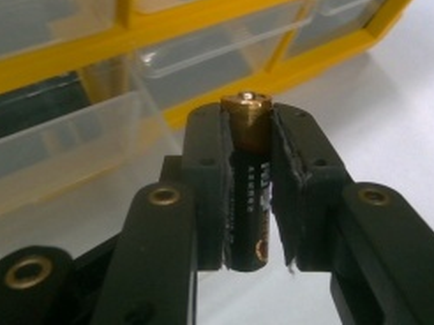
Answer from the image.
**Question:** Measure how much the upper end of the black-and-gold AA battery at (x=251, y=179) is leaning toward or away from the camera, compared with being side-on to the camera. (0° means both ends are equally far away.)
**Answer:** 23° toward

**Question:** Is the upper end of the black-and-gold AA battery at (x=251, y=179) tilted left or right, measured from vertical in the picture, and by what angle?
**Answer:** 1° right

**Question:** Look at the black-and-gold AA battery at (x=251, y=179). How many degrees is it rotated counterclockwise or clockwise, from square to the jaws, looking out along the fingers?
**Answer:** 0°

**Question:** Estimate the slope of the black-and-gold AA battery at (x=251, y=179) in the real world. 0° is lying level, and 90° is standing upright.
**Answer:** 42°

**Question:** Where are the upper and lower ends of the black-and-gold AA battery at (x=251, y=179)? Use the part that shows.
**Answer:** (x=252, y=92) and (x=249, y=271)

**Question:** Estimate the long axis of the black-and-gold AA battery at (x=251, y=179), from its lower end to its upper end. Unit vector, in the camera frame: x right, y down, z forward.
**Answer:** (0.00, -0.94, -0.34)

